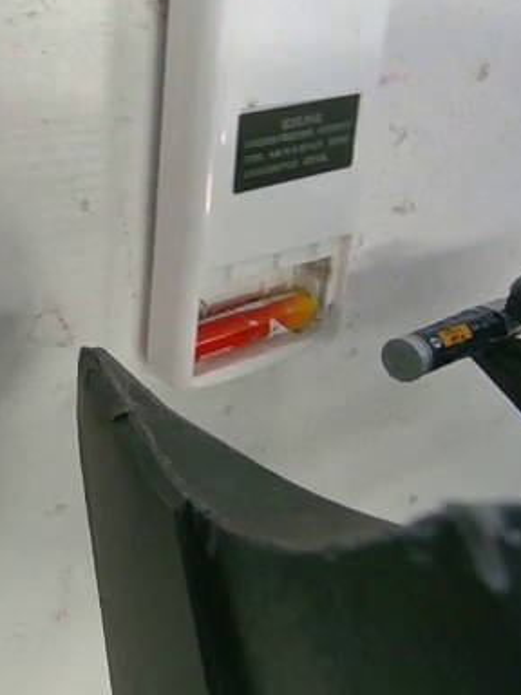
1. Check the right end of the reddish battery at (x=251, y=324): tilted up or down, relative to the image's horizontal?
Up.
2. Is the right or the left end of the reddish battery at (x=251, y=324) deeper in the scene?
Right.
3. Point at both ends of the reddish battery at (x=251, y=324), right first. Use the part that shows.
(x=316, y=304) and (x=189, y=344)
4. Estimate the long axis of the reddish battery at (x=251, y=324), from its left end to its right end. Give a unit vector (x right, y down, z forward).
x=0.69, y=-0.25, z=0.68
